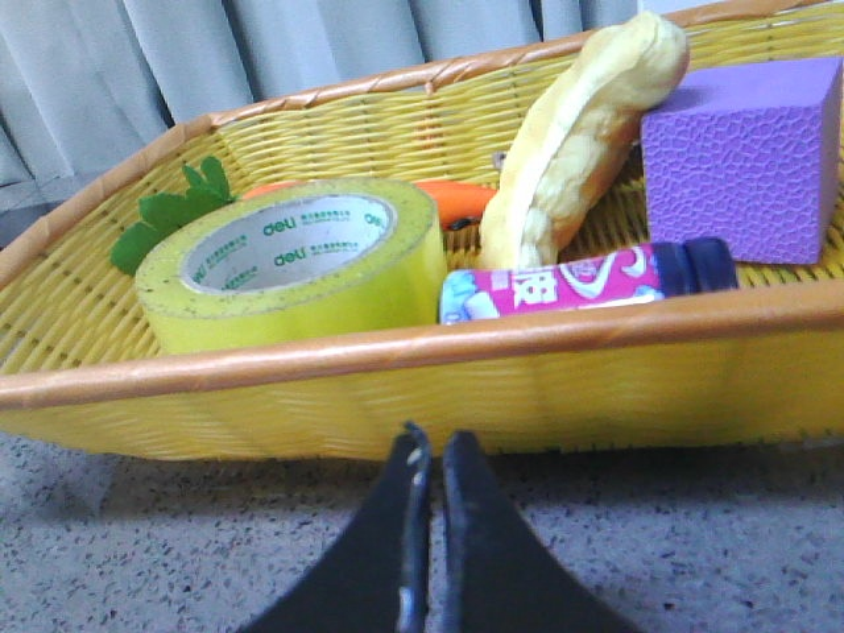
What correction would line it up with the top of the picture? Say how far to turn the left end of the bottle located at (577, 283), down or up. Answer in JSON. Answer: {"turn": "up", "degrees": 8}
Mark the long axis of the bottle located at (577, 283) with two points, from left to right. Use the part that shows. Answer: (437, 302) and (734, 262)
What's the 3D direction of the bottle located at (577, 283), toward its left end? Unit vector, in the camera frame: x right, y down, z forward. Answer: (-0.96, 0.13, 0.26)
